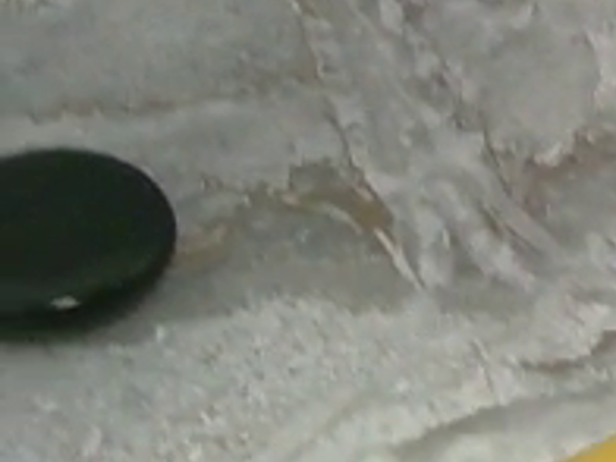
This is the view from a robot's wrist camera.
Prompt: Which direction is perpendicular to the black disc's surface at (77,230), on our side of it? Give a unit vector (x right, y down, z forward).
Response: x=0.20, y=-0.51, z=-0.84

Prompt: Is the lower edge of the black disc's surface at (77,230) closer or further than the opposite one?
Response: closer

